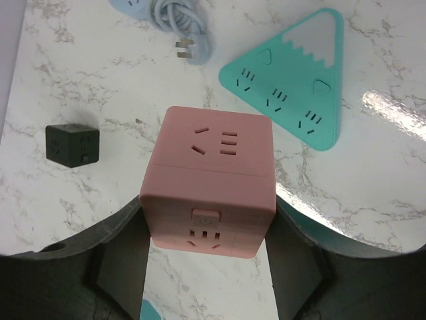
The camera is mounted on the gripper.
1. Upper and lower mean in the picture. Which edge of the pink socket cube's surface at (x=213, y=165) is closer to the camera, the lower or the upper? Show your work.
Normal (right, down, forward): [0.04, -0.62, -0.78]
Result: lower
